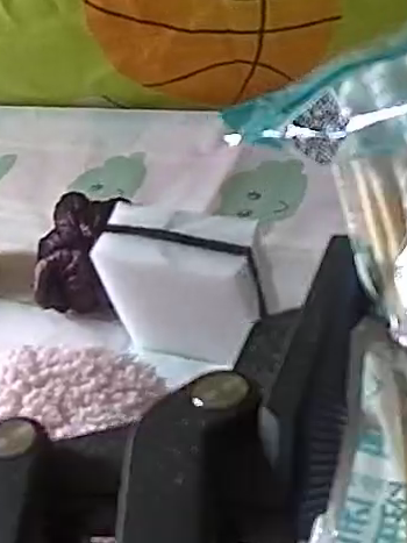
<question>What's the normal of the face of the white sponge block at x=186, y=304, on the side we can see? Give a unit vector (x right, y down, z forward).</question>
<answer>x=-0.34, y=0.69, z=-0.63</answer>
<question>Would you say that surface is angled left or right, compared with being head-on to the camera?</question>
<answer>left</answer>
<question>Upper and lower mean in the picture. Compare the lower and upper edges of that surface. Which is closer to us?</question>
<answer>upper</answer>
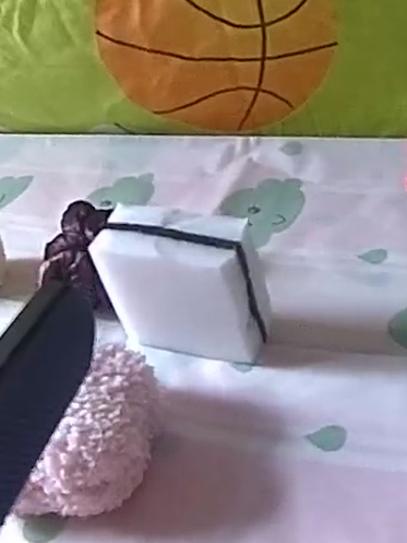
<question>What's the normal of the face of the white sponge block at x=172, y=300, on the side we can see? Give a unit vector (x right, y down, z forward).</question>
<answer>x=-0.37, y=0.64, z=-0.67</answer>
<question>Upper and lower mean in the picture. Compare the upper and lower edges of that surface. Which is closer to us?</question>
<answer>upper</answer>
